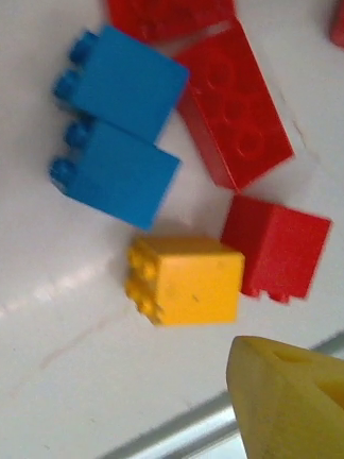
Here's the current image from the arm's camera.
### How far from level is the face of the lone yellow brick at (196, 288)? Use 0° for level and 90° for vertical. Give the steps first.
Normal (right, down, forward): (0.40, 0.22, -0.89)
Up: (0.41, 0.24, -0.88)
Result: 1 deg

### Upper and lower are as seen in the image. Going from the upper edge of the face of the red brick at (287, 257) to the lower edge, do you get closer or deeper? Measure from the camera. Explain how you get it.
Normal (right, down, forward): (0.40, 0.23, -0.89)
Result: deeper

